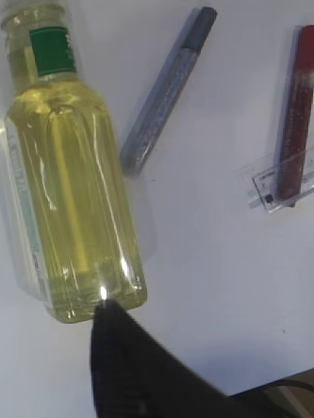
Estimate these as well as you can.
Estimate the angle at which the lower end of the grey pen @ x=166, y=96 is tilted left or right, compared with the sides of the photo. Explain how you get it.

Ends: lower x=125, y=174; upper x=212, y=8
Result: 28° left

